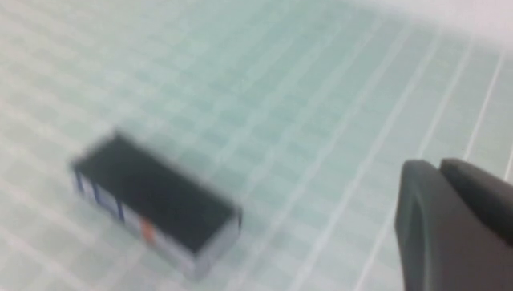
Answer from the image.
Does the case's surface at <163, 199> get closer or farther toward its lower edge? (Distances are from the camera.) Closer.
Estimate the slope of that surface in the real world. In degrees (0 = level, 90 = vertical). 1°.
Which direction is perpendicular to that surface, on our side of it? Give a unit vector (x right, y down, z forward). [0.07, -0.70, -0.71]
